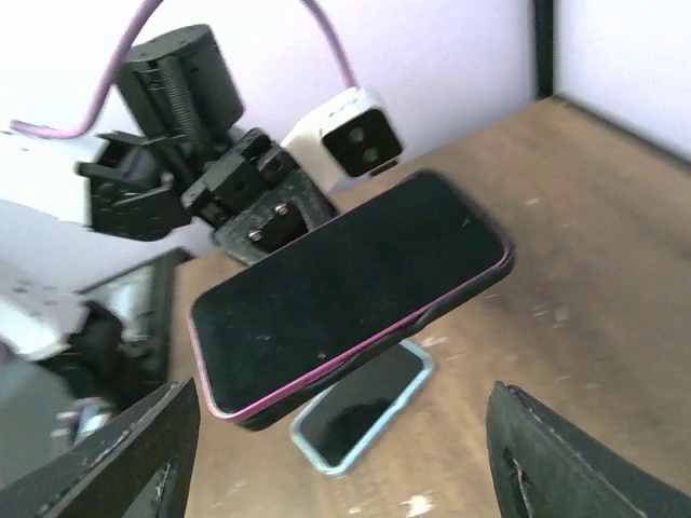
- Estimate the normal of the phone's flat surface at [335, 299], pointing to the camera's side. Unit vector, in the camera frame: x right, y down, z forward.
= [-0.27, -0.56, -0.78]
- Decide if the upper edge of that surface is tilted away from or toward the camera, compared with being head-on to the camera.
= away from the camera
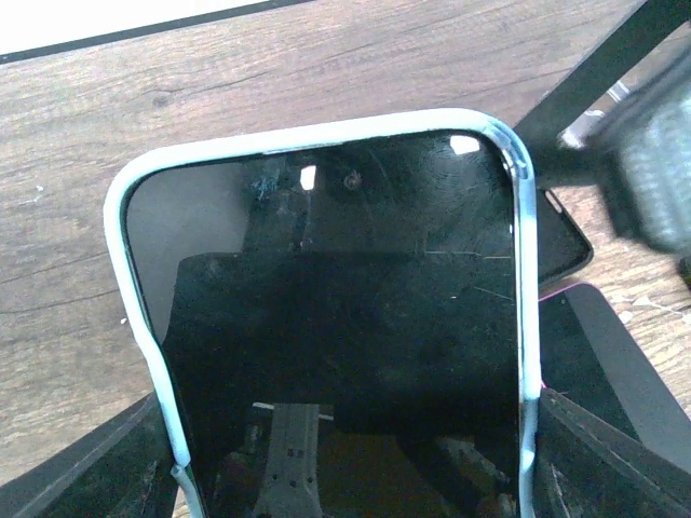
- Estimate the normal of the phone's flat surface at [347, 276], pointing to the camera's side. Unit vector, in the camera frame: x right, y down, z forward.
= [-0.01, 0.24, -0.97]
